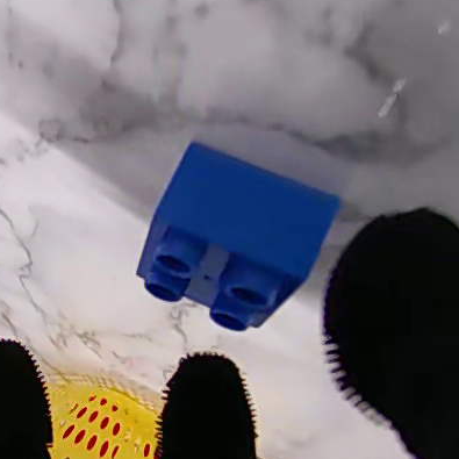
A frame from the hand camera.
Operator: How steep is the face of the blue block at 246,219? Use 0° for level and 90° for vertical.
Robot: 86°.
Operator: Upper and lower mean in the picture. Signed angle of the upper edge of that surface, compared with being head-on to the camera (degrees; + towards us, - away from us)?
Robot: -23
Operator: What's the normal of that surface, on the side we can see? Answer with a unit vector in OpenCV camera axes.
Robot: [0.22, -0.36, -0.91]
